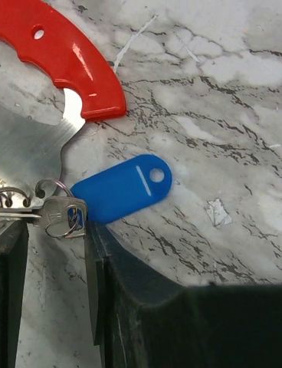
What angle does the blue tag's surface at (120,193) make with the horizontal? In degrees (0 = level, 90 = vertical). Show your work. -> Normal (right, down, forward): [-0.08, -0.08, -0.99]
Up: [-0.09, -0.08, -0.99]
Result: 0°.
